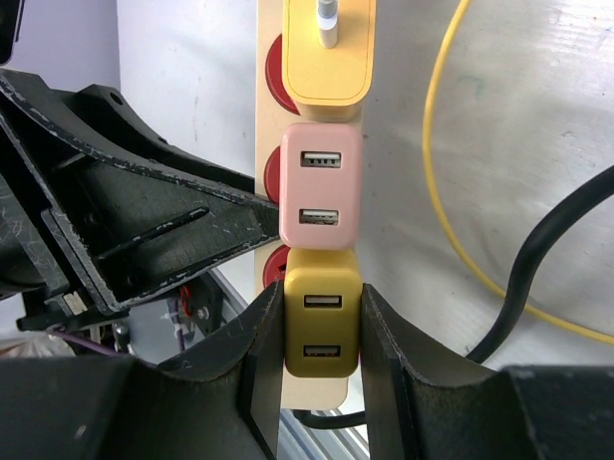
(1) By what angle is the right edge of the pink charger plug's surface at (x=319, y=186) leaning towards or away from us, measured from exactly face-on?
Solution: Towards by 2 deg
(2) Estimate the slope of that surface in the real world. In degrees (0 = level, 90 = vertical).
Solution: 48 deg
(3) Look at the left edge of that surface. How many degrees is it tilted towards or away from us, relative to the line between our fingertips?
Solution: Away by 1 deg
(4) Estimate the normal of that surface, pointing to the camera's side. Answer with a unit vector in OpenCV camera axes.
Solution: (-0.07, 0.14, -0.99)
